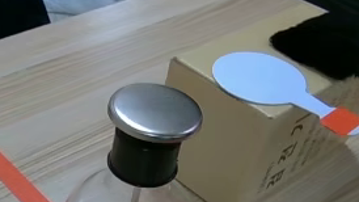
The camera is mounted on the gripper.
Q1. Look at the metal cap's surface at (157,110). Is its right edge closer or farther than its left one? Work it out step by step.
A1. Normal (right, down, forward): [0.22, -0.80, -0.56]
Result: Farther.

